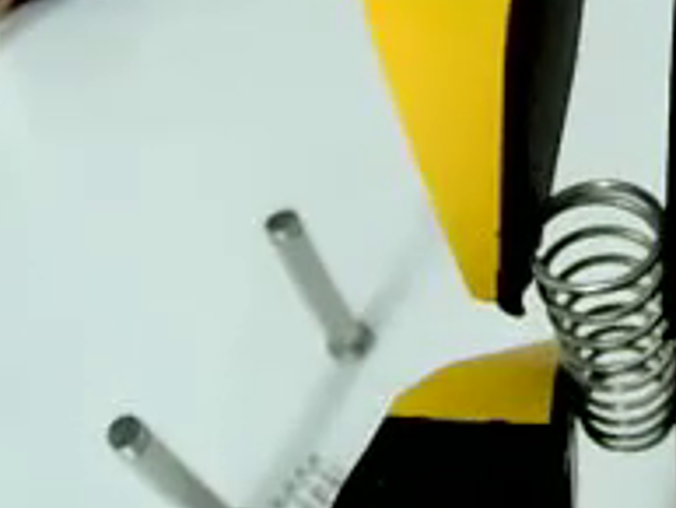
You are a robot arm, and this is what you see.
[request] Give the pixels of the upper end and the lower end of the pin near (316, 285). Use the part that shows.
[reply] (275, 211) and (360, 358)
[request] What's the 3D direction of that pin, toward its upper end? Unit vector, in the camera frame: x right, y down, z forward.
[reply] x=-0.35, y=-0.68, z=-0.64
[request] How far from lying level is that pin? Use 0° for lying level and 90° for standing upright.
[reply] 89°
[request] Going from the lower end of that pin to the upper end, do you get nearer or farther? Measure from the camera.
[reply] nearer
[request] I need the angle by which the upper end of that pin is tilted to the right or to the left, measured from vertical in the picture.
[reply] left by 30°
